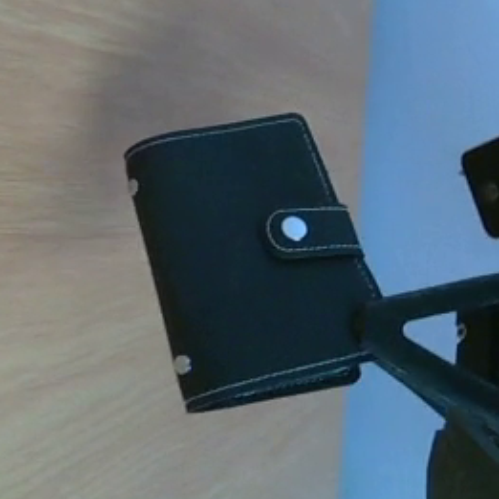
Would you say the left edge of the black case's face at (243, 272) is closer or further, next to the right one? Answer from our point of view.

Closer

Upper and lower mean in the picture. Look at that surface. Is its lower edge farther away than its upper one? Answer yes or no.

No

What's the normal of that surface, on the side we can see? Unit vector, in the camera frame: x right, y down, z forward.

(0.26, -0.34, -0.91)

